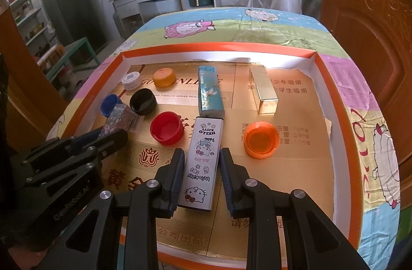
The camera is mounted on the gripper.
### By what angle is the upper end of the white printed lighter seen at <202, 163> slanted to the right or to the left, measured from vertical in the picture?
10° to the right

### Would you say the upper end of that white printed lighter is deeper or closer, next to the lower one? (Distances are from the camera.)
Deeper

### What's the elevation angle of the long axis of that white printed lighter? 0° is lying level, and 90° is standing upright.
2°

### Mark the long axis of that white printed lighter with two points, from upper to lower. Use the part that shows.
<210, 117> and <194, 209>

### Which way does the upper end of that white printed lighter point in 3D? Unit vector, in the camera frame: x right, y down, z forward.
(0.15, -0.87, 0.47)

